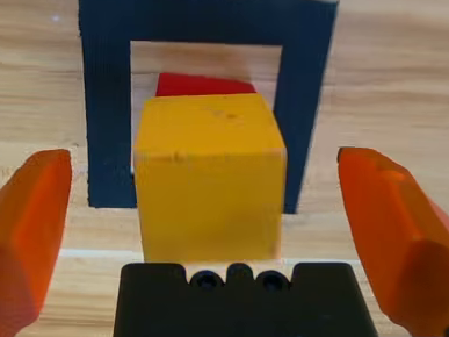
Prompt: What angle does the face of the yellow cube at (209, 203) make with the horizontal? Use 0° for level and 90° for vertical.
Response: 4°

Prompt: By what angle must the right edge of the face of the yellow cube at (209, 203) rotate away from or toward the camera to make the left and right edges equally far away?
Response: turn it toward the camera by 4°

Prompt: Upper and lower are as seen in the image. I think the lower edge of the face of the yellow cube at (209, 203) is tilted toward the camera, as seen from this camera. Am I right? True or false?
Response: false

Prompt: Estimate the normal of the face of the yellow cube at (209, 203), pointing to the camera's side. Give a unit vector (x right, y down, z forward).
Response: x=0.10, y=0.44, z=-0.89

